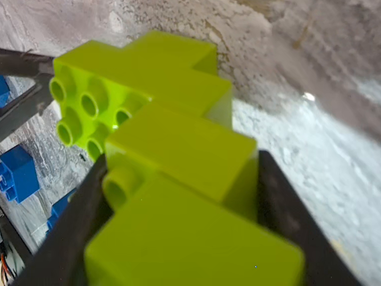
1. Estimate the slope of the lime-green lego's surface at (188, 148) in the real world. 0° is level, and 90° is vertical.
87 degrees
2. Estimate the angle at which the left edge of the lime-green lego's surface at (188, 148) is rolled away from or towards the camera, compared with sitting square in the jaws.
Away by 2 degrees
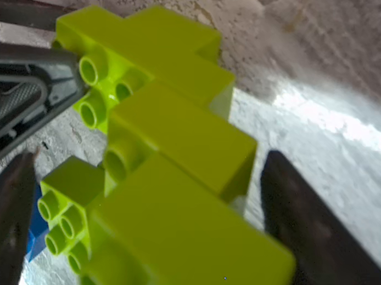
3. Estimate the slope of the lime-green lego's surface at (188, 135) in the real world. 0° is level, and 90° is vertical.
81 degrees
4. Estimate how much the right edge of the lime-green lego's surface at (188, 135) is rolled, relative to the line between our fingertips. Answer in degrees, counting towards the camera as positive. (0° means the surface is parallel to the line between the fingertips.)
-1
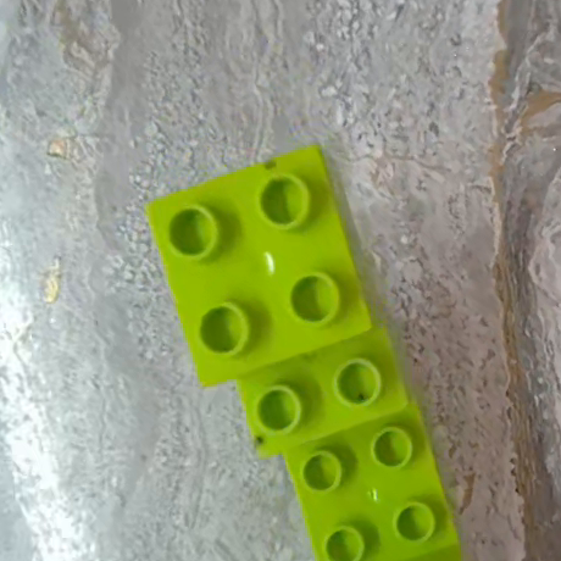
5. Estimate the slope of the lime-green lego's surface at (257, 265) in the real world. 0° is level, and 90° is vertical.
1 degree
